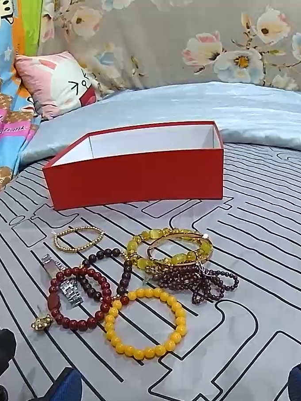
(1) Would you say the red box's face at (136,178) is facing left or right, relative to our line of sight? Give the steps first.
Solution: Normal (right, down, forward): x=-0.13, y=0.49, z=-0.86
Result: Left
